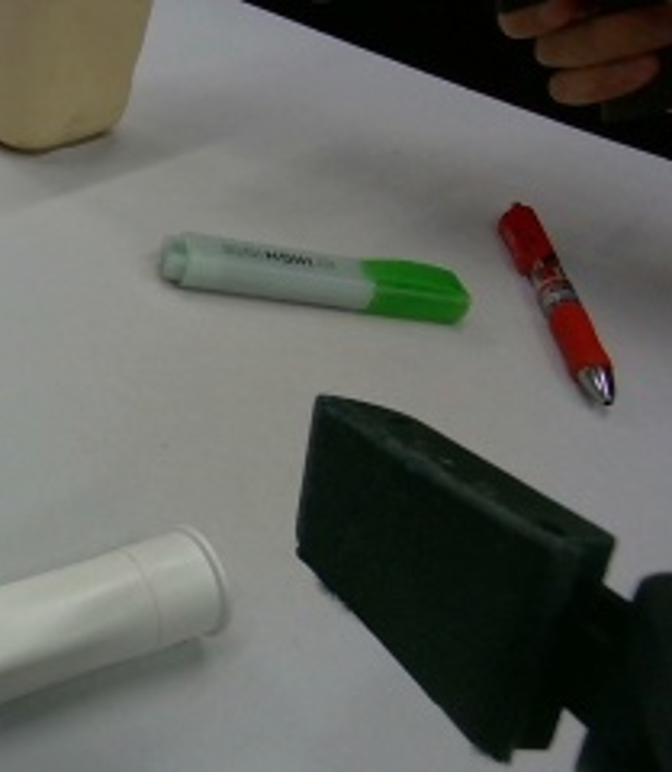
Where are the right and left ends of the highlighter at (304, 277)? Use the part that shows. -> (469, 300) and (161, 256)
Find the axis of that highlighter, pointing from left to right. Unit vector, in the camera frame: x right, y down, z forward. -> x=0.88, y=0.13, z=0.46
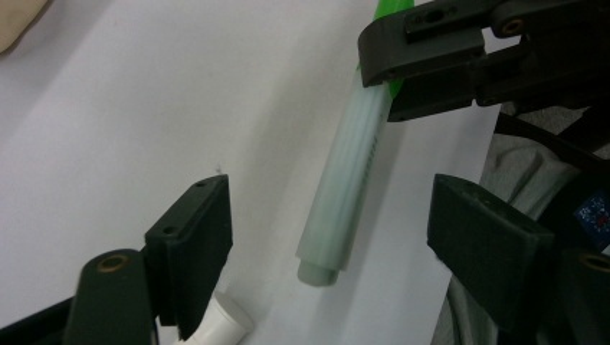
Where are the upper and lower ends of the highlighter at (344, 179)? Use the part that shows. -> (375, 72) and (312, 285)
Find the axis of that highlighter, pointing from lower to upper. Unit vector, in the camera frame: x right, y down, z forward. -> x=0.30, y=-0.93, z=0.20
